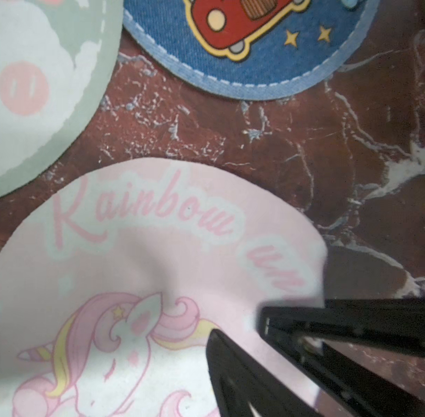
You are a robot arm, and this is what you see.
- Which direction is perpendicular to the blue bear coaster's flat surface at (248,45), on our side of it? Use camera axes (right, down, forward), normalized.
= x=0.60, y=0.02, z=-0.80
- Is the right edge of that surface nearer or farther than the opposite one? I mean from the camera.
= Farther
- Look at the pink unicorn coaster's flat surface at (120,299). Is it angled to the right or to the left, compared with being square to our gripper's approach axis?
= Right
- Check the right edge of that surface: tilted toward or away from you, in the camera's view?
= Away
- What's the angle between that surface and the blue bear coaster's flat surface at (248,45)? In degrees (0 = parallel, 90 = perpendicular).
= 1 degree
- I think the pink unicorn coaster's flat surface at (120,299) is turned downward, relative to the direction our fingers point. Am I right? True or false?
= False
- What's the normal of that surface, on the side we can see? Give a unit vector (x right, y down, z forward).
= x=0.61, y=0.03, z=-0.79
